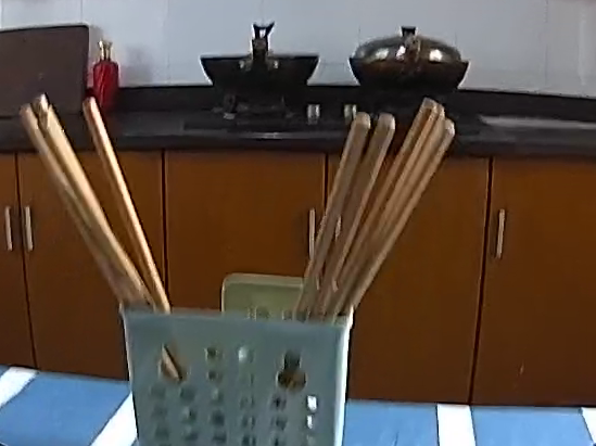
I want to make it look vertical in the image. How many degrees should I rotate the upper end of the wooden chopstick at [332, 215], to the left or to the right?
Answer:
Turn it 17° to the left.
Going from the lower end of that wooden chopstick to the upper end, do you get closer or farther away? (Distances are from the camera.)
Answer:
Closer.
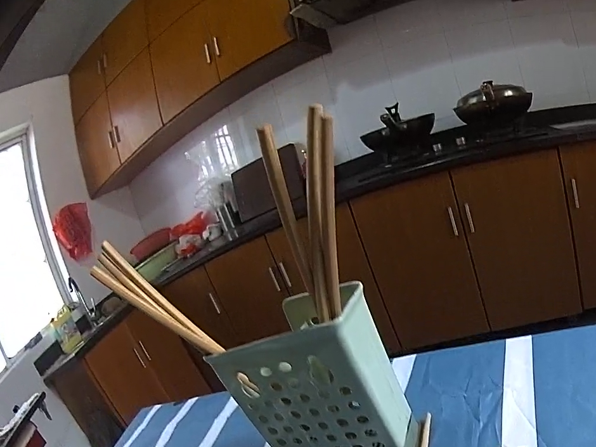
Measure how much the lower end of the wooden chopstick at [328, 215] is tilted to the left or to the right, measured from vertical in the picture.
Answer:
2° to the right.
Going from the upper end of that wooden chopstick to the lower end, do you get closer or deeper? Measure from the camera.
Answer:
Deeper.
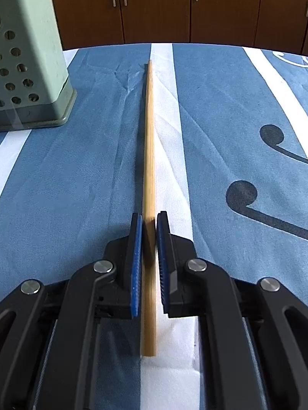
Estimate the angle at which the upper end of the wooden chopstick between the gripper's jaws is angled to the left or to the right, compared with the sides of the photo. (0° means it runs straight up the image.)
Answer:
0°.
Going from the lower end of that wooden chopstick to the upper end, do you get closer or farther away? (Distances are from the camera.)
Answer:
Farther away.
